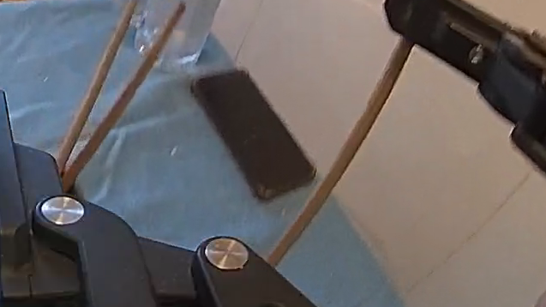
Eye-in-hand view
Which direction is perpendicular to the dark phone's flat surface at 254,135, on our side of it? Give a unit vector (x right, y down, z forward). x=0.39, y=-0.60, z=-0.69
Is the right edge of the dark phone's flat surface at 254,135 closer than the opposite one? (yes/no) No.
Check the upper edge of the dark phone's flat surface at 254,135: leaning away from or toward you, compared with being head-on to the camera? Away from me.
